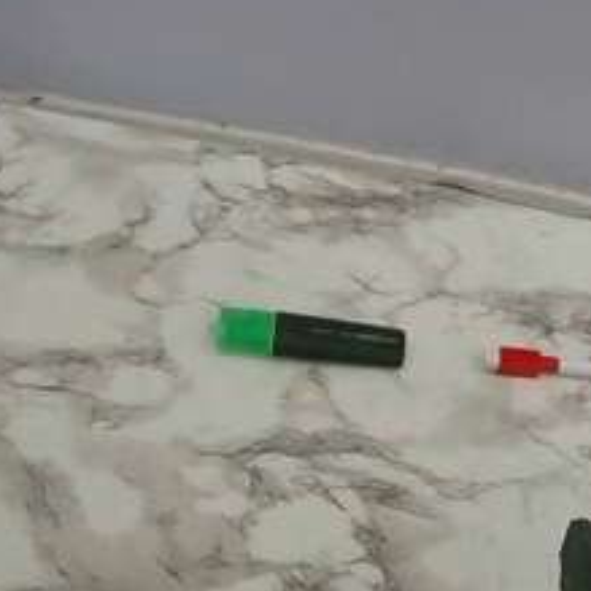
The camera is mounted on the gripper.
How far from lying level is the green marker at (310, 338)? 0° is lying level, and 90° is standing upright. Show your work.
Ends: right (404, 349); left (216, 327)
Axis, left to right (right, down, forward): [0.99, 0.12, 0.02]
Up: [0.03, -0.60, -0.80]
Result: 3 deg
